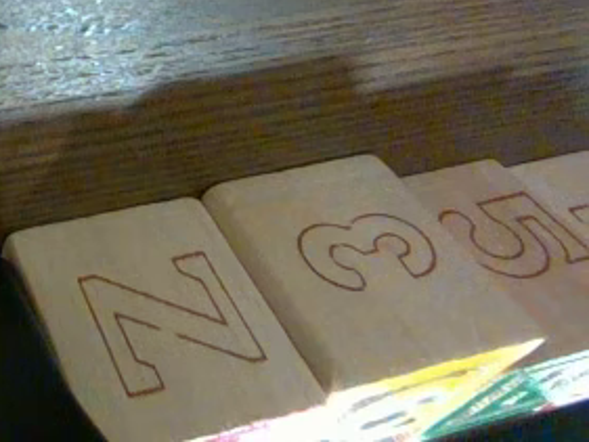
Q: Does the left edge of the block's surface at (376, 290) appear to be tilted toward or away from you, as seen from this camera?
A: Toward me.
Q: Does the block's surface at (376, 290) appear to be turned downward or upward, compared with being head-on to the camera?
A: Upward.
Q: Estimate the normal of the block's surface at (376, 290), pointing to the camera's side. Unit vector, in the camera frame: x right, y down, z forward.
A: x=0.42, y=-0.57, z=-0.70
